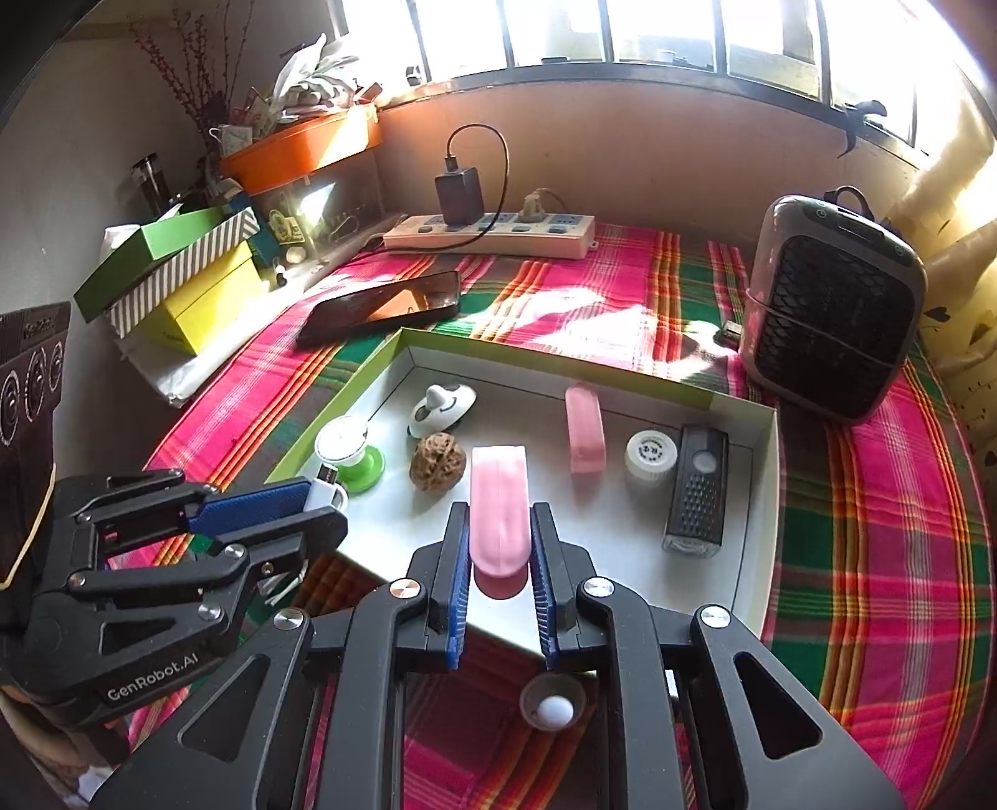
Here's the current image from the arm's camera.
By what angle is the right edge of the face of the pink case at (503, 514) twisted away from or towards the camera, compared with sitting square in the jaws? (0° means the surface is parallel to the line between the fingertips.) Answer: Towards by 6 degrees
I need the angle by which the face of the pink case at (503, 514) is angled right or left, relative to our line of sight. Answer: Left by 5 degrees
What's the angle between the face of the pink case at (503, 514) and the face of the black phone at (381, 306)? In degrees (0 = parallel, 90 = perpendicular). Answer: 5 degrees
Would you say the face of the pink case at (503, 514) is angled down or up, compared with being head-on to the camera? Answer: Up
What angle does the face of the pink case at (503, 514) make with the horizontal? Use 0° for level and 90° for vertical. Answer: 4 degrees
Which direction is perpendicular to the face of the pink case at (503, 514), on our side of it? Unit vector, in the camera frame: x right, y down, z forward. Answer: x=-0.09, y=-0.64, z=-0.76
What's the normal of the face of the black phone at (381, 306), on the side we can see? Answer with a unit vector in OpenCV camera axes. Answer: x=-0.14, y=-0.69, z=-0.71
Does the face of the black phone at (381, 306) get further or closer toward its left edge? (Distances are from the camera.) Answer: Further
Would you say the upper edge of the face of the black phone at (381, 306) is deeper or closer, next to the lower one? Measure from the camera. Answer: Deeper
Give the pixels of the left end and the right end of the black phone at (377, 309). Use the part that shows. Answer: (294, 333) and (462, 290)
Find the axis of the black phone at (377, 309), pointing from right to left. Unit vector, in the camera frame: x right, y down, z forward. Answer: x=-0.98, y=0.19, z=0.01
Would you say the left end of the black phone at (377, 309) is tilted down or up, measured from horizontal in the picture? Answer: Down
